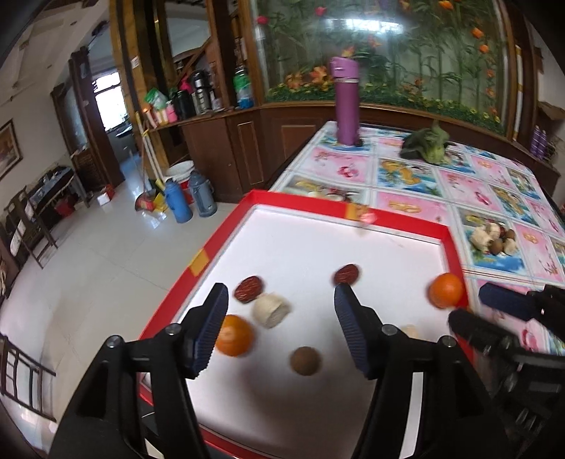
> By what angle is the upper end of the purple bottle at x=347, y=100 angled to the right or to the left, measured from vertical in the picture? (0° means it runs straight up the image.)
3° left
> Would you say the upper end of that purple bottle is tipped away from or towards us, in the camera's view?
towards
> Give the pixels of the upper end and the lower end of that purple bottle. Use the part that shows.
x=343, y=57 and x=348, y=145
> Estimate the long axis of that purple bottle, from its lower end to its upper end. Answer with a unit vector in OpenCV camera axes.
x=-0.14, y=-0.74, z=-0.66
